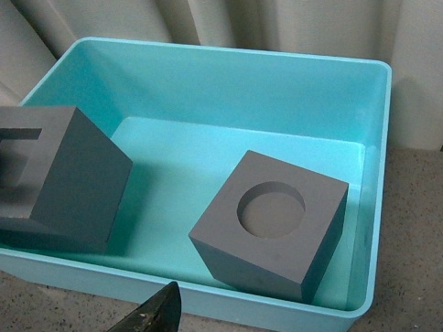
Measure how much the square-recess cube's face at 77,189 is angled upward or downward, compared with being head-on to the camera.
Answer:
3 degrees up
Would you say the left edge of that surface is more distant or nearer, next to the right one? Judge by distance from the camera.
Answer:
nearer
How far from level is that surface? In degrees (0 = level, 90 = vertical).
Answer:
80 degrees
